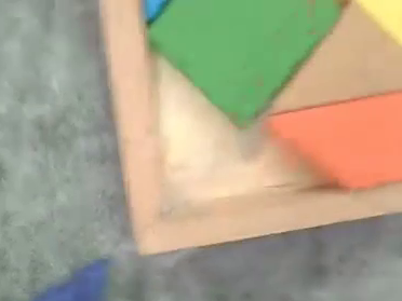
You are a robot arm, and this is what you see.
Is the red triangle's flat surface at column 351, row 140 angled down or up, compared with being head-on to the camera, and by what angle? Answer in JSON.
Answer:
{"direction": "down", "degrees": 12}
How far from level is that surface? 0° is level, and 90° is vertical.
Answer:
1 degree.
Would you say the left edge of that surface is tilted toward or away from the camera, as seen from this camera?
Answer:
Toward.
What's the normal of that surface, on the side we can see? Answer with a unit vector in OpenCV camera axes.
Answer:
x=0.34, y=0.17, z=-0.92
